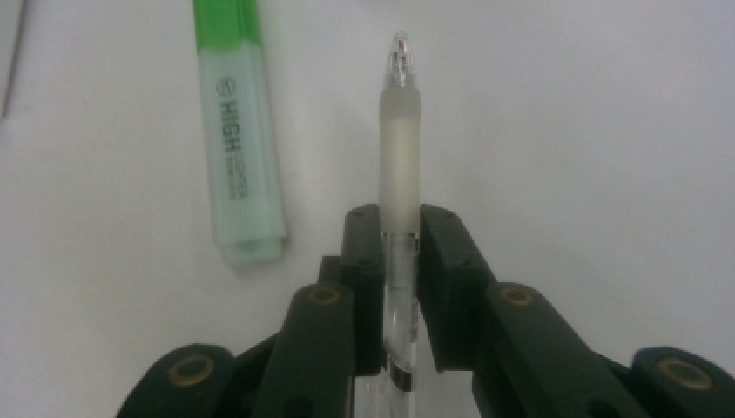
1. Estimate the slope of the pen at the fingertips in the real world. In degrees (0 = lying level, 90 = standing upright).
7 degrees
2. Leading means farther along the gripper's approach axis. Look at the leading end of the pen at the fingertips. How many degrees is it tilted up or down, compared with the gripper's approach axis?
Up by 72 degrees
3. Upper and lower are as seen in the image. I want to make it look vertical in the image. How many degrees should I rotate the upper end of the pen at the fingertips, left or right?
0 degrees
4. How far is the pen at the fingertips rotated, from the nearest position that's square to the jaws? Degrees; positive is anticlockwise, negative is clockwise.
0
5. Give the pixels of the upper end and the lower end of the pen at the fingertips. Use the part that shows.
(401, 33) and (399, 417)
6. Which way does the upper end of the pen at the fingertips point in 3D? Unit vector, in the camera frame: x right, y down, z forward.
(0.01, -1.00, 0.02)
